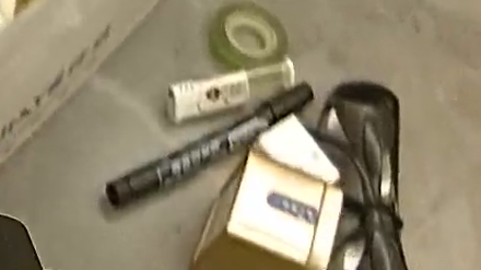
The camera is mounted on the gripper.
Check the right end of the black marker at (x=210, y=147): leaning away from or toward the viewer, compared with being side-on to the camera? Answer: Away
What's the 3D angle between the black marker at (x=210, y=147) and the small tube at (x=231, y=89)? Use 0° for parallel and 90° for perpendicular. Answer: 10 degrees
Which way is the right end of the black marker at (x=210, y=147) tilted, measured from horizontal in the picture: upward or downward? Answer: Up
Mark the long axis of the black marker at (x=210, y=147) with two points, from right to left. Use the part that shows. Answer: (x=312, y=88) and (x=105, y=201)
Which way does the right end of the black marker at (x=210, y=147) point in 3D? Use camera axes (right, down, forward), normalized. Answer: [0.74, -0.39, 0.55]
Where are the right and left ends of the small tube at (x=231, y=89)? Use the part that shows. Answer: (x=296, y=71) and (x=165, y=107)
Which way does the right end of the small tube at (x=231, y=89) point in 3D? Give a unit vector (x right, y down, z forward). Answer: [0.82, -0.22, 0.54]
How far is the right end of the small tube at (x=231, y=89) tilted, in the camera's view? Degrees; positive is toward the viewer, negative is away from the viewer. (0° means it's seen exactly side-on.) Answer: -33
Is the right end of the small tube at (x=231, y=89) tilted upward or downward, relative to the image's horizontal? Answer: Up
